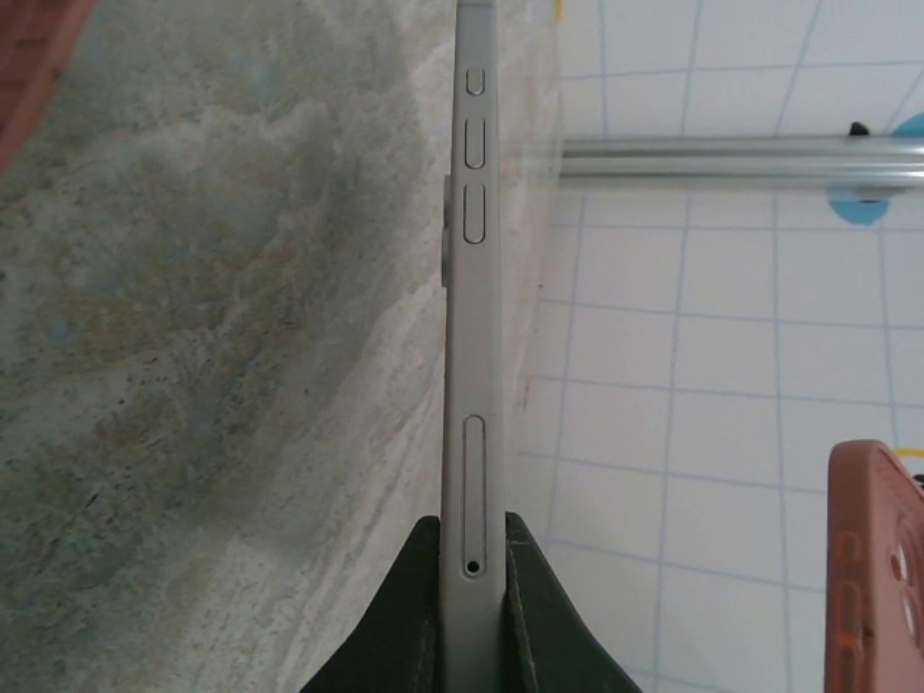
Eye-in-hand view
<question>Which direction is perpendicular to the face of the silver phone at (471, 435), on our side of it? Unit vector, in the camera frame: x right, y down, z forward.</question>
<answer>(0.09, -0.37, -0.92)</answer>
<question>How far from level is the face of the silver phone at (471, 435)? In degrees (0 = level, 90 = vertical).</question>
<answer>72°.</answer>
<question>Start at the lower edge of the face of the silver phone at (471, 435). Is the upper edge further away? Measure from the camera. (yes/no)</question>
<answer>Yes.</answer>
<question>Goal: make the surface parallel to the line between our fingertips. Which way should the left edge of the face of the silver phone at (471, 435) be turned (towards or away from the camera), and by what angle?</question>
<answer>Turn it away from the camera by 6°.</answer>
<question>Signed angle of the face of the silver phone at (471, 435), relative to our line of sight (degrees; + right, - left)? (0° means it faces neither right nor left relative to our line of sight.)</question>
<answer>6</answer>
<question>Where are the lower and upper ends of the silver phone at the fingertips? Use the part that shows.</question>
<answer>(470, 692) and (478, 0)</answer>
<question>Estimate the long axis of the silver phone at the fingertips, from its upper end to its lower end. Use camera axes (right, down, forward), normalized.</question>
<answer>(-0.02, 0.93, -0.37)</answer>
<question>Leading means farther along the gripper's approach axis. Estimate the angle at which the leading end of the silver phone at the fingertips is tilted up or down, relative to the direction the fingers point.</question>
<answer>Up by 41°.</answer>
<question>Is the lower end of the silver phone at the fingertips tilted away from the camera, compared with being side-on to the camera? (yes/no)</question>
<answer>No.</answer>
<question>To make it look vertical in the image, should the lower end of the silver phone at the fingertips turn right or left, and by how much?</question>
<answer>Turn it right by 1°.</answer>
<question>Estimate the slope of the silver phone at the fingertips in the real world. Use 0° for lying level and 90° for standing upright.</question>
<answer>9°.</answer>
